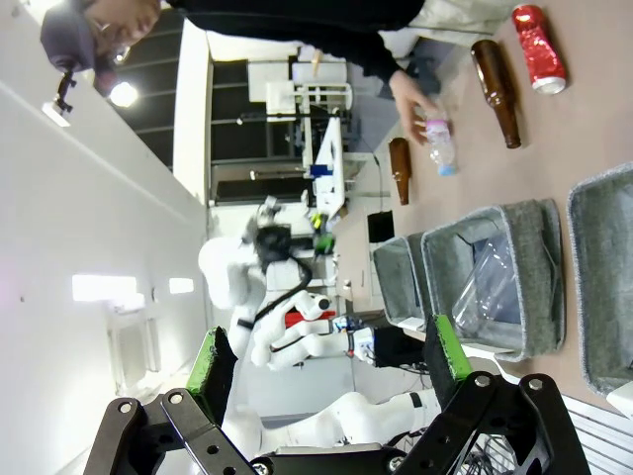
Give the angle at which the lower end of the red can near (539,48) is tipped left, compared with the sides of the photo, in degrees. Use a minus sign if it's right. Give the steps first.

Ends: lower (553,94); upper (521,4)
Result: -20

